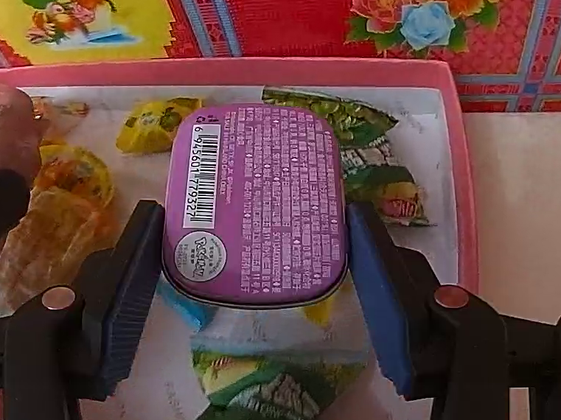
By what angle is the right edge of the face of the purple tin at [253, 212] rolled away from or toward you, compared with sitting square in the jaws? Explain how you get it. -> Normal (right, down, forward): x=0.05, y=-0.37, z=-0.93
Line between the fingertips: x=1.00, y=0.00, z=0.05
Result: 0 degrees
